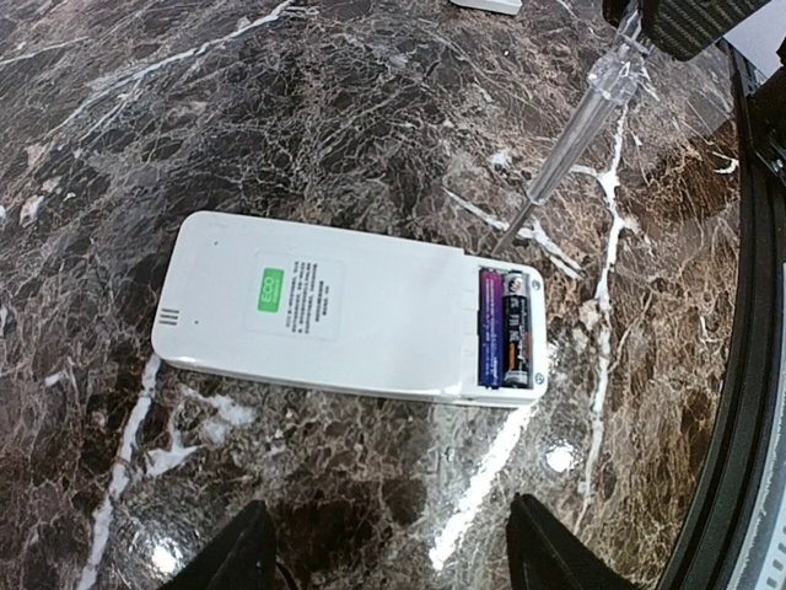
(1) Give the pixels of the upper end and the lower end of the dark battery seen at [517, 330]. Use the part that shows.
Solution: [514, 272] and [518, 388]
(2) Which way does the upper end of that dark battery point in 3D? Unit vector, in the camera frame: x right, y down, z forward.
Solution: [0.06, -0.93, 0.37]
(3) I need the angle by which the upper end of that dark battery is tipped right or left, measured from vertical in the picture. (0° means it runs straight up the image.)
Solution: 2° left.
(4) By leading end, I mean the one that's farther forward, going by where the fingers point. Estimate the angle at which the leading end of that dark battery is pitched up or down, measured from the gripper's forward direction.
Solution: 45° up.
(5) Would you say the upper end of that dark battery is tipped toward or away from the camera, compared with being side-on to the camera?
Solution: Away.
